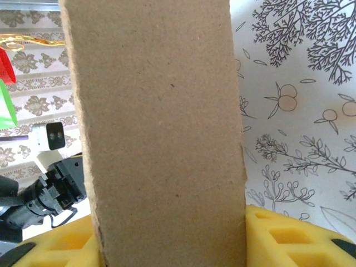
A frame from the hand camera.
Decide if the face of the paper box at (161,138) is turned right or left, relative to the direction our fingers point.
Right.

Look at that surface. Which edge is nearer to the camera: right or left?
The left edge.

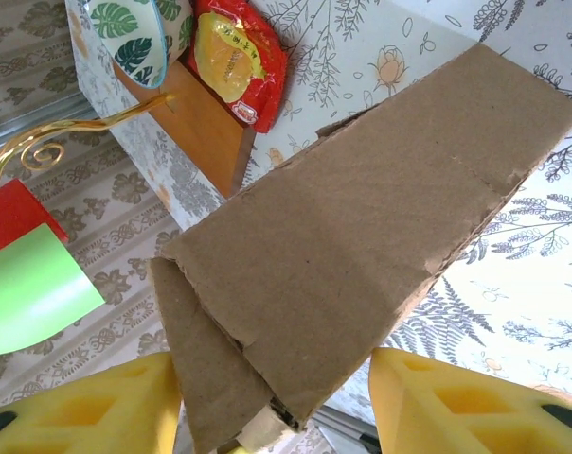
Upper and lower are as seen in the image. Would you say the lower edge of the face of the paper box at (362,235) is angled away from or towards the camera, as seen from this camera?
Towards the camera.

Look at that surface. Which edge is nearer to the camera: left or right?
The left edge.

